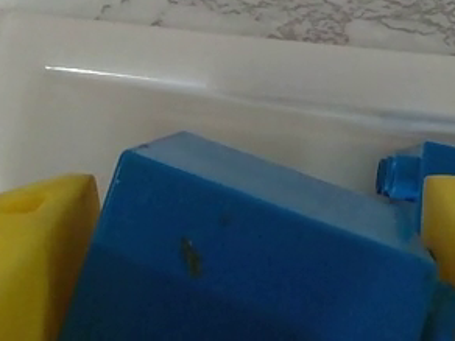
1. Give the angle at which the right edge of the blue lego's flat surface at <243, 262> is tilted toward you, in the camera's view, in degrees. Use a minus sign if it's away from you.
5
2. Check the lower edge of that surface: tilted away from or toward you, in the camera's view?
away from me
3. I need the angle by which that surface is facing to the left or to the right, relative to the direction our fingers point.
to the left by 4 deg
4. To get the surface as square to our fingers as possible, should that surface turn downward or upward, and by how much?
turn it downward by 35 deg
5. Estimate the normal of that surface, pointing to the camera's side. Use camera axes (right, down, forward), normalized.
[-0.11, 0.13, -0.99]
